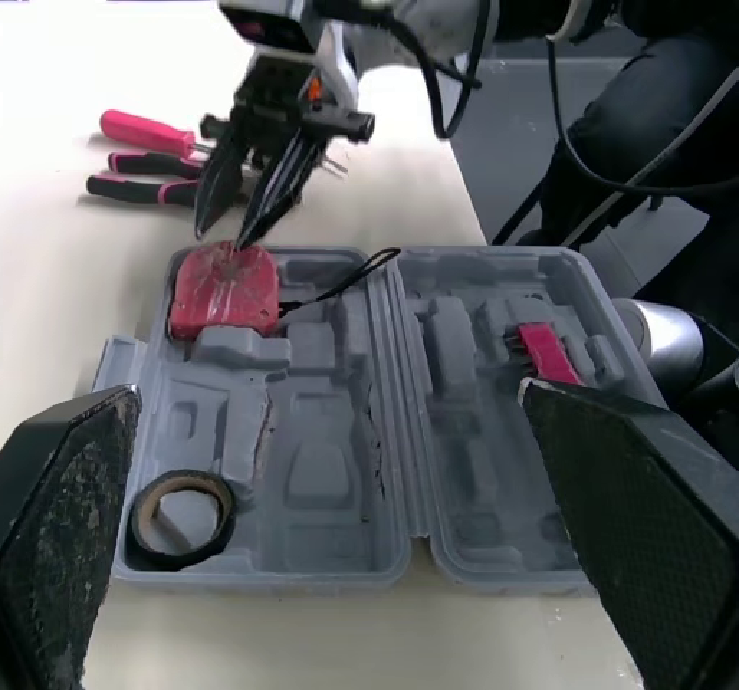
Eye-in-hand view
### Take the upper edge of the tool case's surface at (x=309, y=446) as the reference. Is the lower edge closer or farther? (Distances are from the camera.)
Closer

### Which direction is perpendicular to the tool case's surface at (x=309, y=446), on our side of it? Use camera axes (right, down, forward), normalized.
(0.14, -0.69, -0.71)

